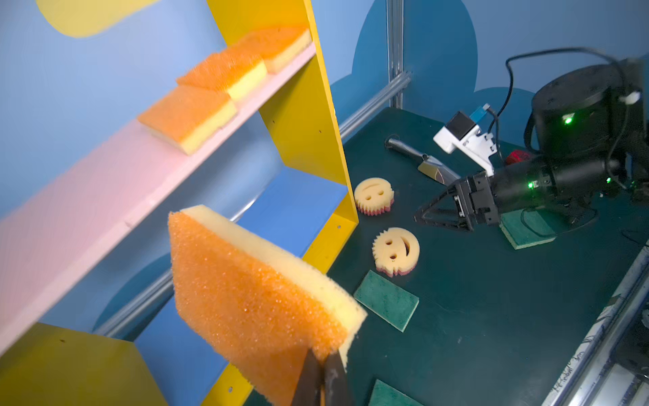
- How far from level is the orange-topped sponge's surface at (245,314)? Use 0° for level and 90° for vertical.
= 45°
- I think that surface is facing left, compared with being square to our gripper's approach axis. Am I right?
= Yes
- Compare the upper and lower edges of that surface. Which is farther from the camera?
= The lower edge
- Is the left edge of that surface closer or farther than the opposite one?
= Farther
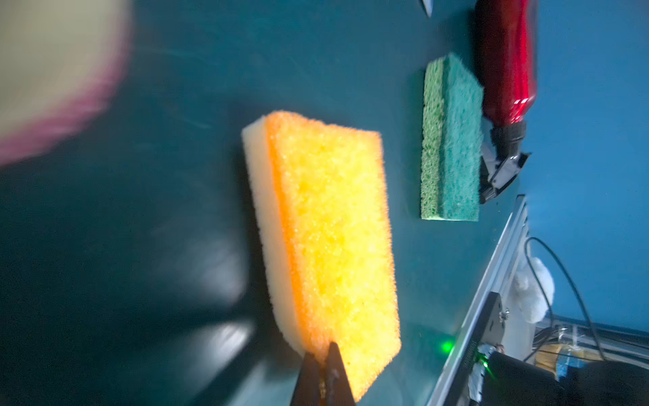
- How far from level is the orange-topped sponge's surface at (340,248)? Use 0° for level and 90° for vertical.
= 4°
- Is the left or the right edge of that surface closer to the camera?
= The left edge
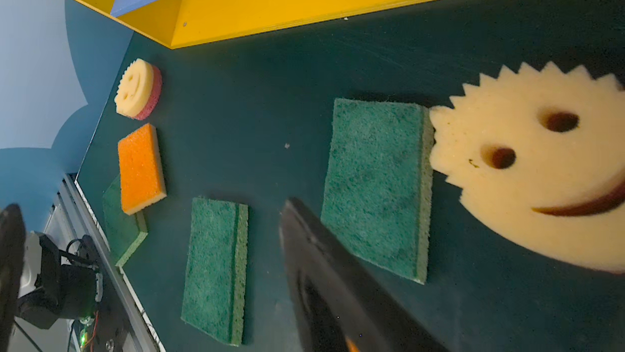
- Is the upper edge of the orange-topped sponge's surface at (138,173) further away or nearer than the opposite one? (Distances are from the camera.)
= Further away
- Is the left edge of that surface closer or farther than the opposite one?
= Farther
